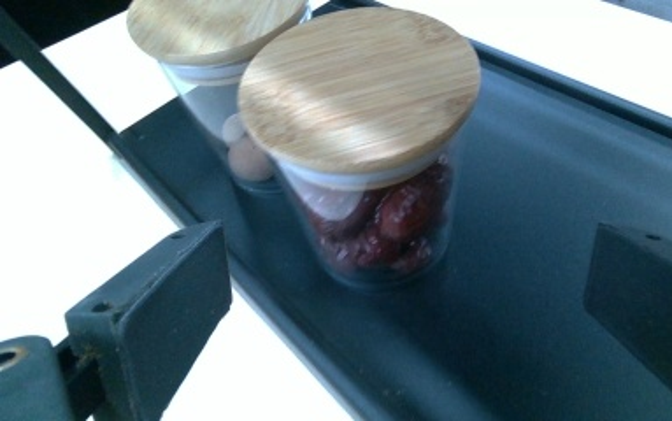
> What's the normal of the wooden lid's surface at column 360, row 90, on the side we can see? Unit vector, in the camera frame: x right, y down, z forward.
x=-0.18, y=-0.55, z=-0.82
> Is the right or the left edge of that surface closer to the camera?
the right edge
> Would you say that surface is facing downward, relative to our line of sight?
no
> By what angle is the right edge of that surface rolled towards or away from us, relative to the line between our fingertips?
6° towards us
